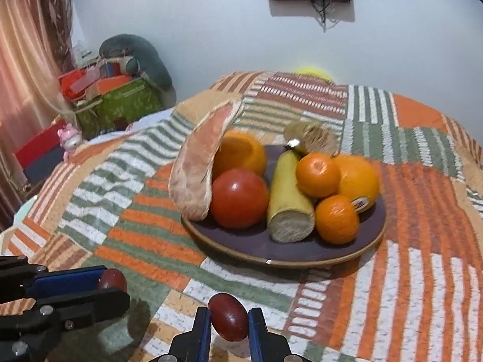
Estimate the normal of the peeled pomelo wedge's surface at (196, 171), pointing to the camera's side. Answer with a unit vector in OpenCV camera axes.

(-0.37, -0.23, -0.90)

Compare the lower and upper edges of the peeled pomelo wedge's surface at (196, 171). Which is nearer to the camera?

The lower edge

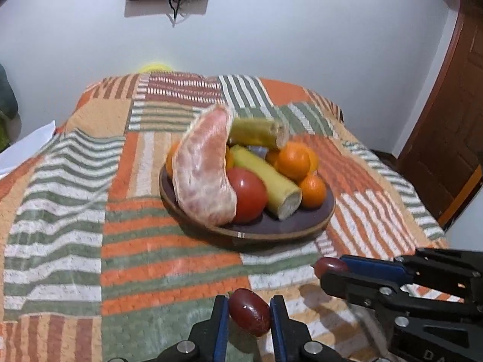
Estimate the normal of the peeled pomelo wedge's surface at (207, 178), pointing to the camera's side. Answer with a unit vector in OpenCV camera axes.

(0.25, -0.17, -0.95)

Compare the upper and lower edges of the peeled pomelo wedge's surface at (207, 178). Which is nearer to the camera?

The lower edge

